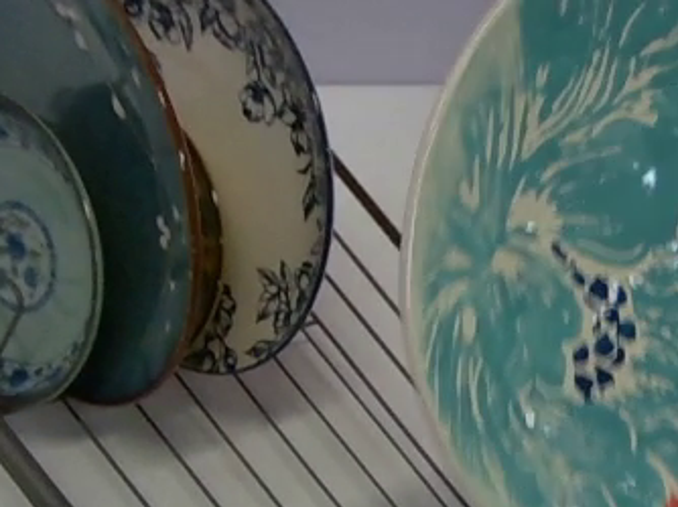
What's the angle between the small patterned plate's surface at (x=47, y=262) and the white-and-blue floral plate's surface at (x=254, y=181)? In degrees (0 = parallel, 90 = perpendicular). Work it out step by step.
Normal (right, down, forward): [-0.51, 0.01, -0.86]
Other normal: [-0.72, 0.00, -0.70]
Result: 15 degrees.
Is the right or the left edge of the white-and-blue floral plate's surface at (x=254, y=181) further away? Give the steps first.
Normal (right, down, forward): [-0.72, 0.00, -0.70]
Result: The left edge.
